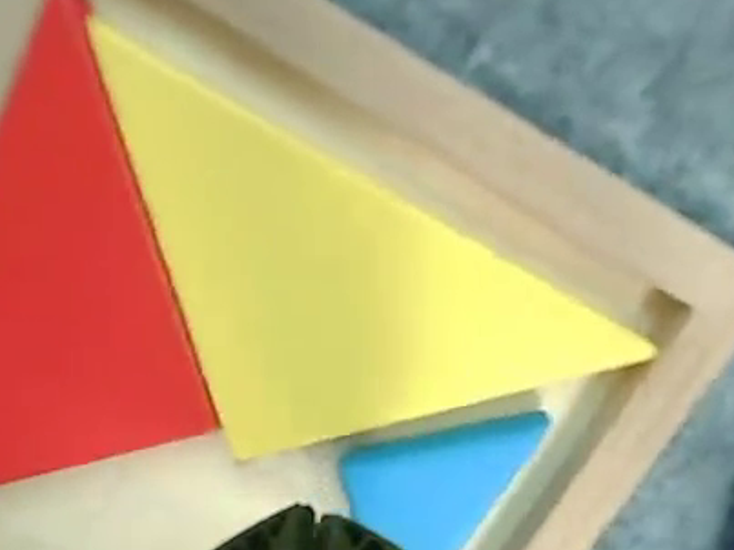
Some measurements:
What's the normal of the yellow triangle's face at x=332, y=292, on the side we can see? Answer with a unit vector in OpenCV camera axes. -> (-0.04, 0.15, -0.99)
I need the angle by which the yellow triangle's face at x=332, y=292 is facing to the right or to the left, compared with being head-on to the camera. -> 5 deg left
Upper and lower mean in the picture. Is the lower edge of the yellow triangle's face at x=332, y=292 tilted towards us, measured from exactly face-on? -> No
